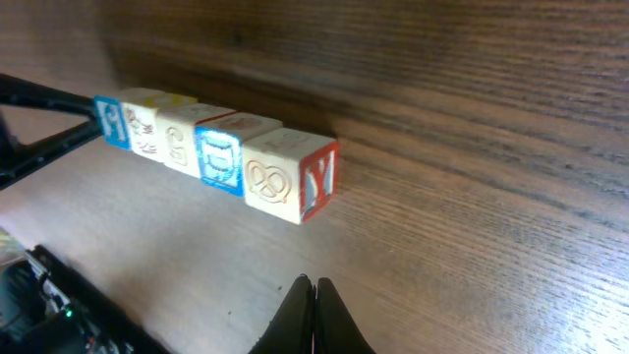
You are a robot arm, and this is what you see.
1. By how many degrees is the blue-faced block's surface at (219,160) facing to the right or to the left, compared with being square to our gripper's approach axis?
33° left
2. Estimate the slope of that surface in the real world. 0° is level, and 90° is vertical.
1°
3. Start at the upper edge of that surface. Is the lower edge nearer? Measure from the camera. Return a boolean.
false
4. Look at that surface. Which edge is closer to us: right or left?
right
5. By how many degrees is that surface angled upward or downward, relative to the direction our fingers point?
0°
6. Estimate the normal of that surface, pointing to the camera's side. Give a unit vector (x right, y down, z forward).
(-0.55, 0.34, -0.76)
